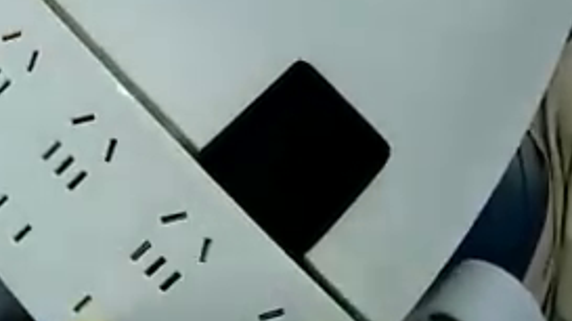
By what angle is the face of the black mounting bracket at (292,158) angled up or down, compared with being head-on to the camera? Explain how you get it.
Normal (right, down, forward): x=0.24, y=-0.18, z=-0.95
Result: Up by 11°.
